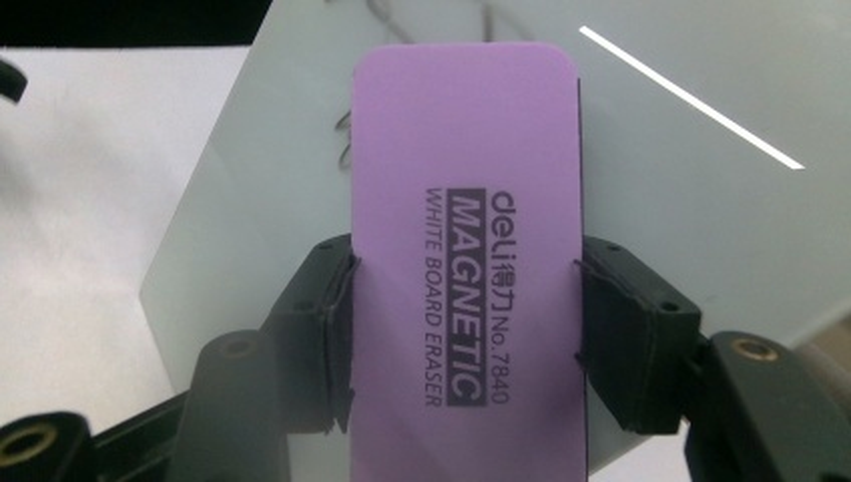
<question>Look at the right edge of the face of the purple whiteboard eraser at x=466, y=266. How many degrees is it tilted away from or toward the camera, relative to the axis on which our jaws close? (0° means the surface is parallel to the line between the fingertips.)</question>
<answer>5 degrees toward</answer>
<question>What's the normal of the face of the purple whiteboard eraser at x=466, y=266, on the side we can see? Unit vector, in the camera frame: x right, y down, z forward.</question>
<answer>(-0.09, -0.02, -1.00)</answer>
